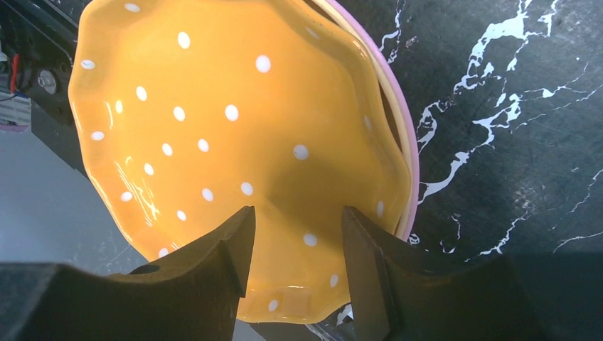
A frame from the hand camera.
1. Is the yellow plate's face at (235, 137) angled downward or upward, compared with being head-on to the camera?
Downward.
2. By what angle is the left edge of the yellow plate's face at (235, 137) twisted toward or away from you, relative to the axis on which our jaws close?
Away from me by 23°.
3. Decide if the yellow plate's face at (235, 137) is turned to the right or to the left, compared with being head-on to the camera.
To the left.
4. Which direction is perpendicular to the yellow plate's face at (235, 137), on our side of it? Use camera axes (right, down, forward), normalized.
[-0.37, 0.37, -0.85]
